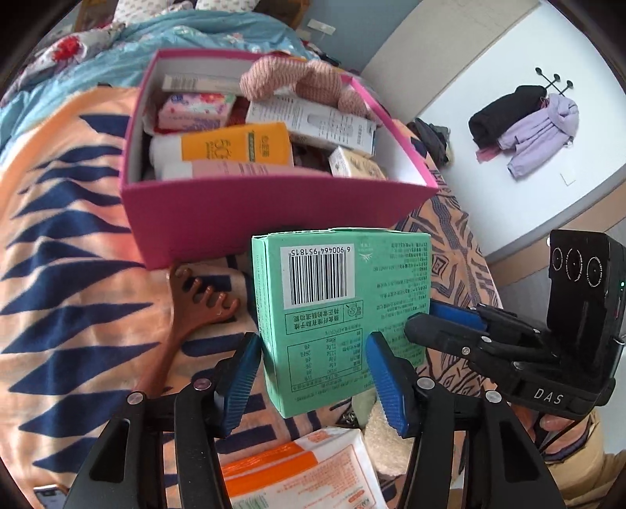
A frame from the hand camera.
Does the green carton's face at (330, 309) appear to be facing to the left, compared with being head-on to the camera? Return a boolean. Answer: false
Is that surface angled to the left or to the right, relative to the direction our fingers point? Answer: to the right
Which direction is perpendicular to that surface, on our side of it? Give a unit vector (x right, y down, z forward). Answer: (0.44, -0.01, -0.90)
